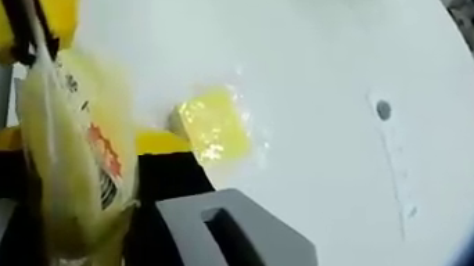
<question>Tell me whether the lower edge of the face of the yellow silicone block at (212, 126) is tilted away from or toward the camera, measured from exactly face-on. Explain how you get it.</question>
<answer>Normal (right, down, forward): (0.35, -0.34, -0.87)
Result: Toward</answer>
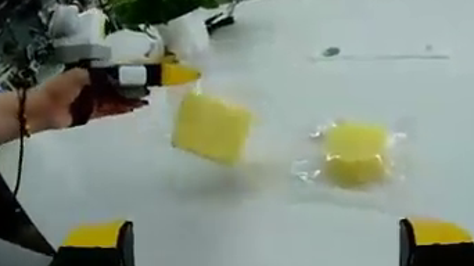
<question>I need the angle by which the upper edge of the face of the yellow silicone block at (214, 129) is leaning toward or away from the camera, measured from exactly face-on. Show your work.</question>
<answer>Normal (right, down, forward): (0.06, 0.21, -0.98)
Result: 11 deg toward</answer>
